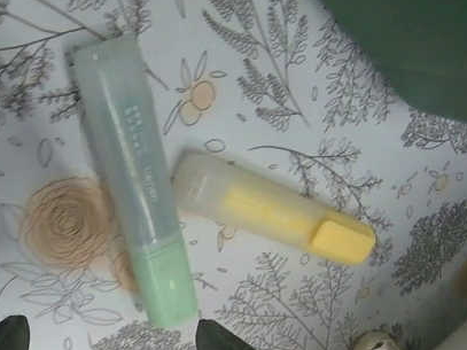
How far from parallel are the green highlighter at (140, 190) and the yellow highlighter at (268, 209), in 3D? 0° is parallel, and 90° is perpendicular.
51 deg
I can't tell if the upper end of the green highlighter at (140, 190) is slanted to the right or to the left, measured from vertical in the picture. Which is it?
left
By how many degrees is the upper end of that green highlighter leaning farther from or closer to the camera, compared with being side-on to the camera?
closer by 18 deg
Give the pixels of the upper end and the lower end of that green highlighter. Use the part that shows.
(100, 42) and (177, 324)
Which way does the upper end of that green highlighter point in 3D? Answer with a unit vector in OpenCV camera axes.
(-0.19, -0.94, -0.29)
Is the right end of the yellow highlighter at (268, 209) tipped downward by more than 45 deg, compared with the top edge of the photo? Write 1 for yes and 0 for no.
0
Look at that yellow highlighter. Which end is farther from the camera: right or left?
right
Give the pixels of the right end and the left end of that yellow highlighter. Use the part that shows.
(370, 251) and (176, 172)
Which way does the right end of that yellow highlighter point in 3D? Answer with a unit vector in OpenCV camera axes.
(0.76, 0.34, 0.55)
